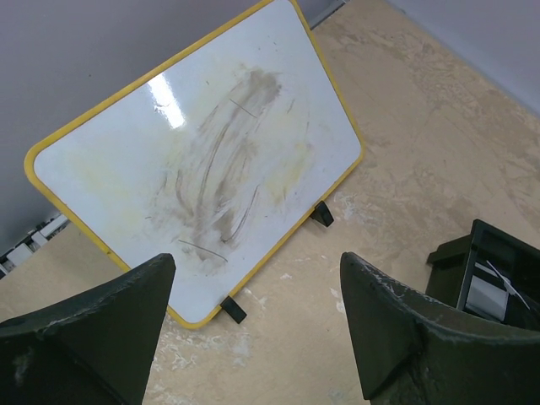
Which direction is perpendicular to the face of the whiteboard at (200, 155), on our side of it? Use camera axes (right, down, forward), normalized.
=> x=0.54, y=0.10, z=-0.84
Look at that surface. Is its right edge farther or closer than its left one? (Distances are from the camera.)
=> farther
